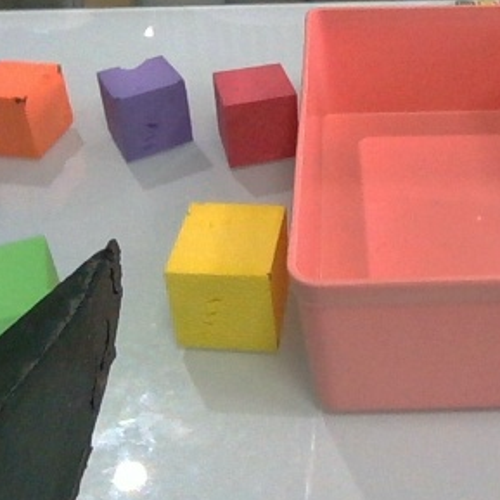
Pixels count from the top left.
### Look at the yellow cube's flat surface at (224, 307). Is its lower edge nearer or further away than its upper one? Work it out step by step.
Normal (right, down, forward): [-0.17, 0.69, -0.70]
Result: further away

